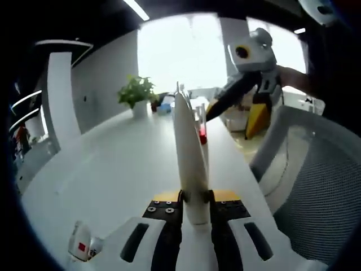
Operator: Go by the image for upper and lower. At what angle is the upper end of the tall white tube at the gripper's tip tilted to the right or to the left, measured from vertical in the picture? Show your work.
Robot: Ends: upper 182,91; lower 198,225
Result: 7 degrees to the left.
